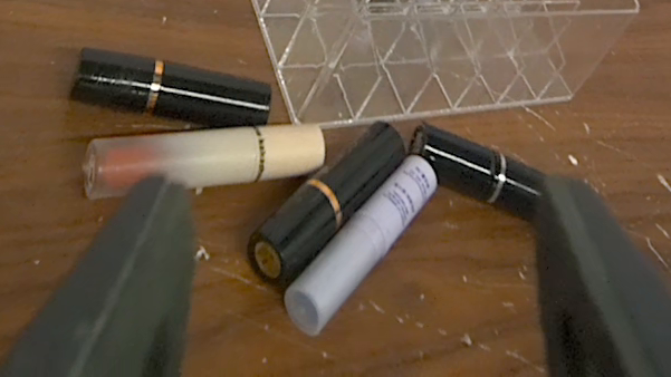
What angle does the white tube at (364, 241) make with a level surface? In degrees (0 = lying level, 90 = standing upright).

3°

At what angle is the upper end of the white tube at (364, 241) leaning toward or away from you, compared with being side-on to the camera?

38° away from me

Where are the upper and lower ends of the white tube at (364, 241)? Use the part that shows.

(430, 166) and (293, 322)

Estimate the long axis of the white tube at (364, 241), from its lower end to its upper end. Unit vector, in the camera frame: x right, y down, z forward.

[0.61, -0.50, 0.61]

